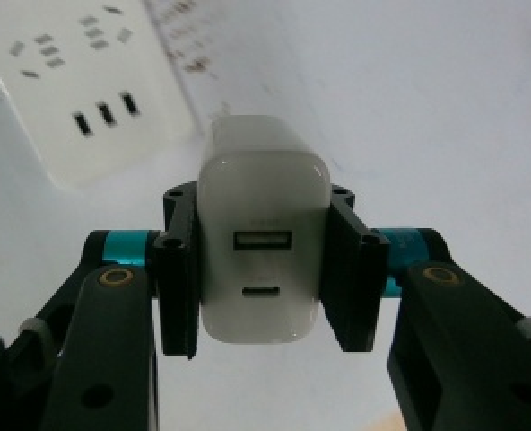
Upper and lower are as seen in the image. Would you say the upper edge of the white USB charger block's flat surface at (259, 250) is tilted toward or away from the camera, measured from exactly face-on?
Toward
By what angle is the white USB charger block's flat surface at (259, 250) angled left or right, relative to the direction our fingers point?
1 degree right
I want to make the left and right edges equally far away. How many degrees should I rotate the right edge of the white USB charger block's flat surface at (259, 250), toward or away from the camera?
Turn it 7 degrees toward the camera
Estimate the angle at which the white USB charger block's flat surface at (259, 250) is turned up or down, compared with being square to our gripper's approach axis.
1 degree down
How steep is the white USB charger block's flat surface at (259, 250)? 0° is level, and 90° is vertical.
13 degrees
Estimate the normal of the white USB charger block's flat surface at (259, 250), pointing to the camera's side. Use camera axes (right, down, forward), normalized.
(0.14, 0.32, -0.94)
